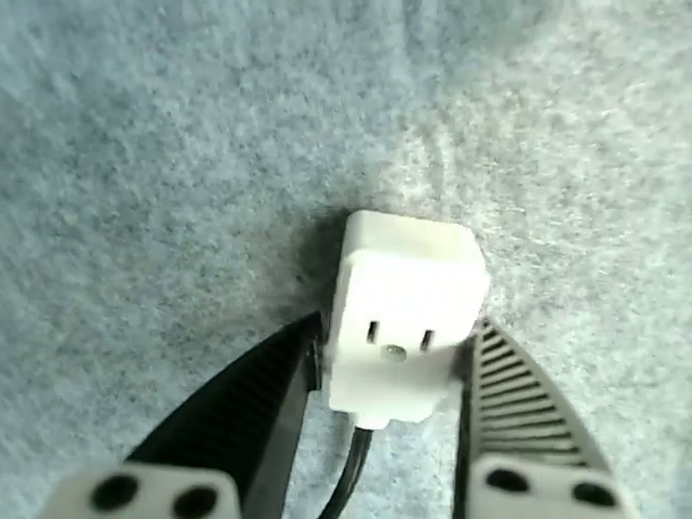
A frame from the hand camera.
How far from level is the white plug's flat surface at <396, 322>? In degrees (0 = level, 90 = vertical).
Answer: 8°.
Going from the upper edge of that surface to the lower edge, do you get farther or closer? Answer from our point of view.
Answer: Farther.
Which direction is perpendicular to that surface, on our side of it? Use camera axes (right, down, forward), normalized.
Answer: (-0.11, 0.54, -0.84)
